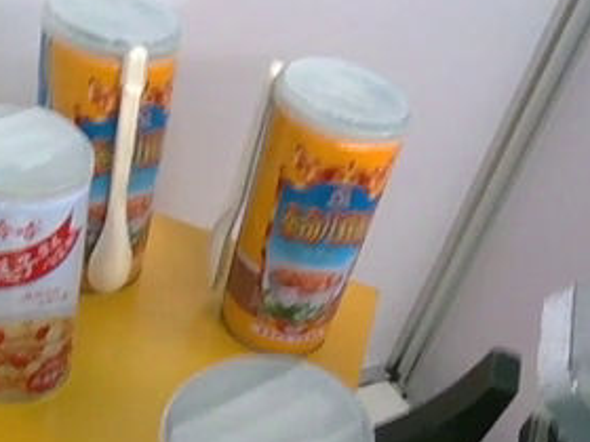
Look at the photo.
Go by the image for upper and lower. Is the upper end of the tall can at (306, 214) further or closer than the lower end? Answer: closer
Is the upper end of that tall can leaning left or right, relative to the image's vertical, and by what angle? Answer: right by 17 degrees
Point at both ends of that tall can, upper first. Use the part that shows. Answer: (353, 63) and (264, 351)
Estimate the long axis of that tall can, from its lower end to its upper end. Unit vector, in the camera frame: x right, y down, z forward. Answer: (0.25, -0.84, -0.49)
